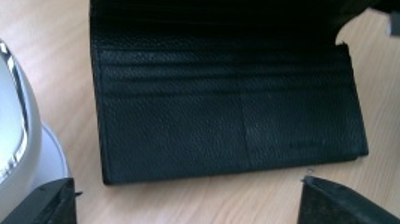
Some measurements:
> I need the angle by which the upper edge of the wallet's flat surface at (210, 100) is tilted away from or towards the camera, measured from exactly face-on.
Away from the camera by 18 degrees
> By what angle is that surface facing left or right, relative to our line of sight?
Right by 22 degrees
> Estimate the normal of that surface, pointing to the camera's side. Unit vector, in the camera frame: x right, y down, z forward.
(0.34, -0.26, -0.91)
